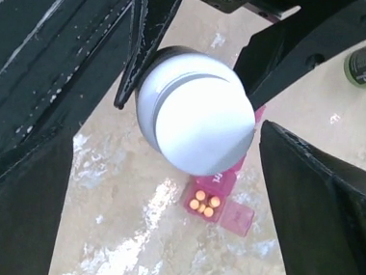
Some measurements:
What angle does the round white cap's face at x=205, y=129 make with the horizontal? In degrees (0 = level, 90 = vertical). 20°.
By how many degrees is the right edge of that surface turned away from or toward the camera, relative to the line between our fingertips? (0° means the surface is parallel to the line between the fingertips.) Away from the camera by 8°.
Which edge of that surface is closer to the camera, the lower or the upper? The upper edge.
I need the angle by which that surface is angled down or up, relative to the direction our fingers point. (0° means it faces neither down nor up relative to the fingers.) Up by 41°.
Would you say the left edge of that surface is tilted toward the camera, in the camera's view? Yep.
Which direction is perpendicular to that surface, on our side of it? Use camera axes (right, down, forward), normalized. (0.16, 0.29, -0.94)
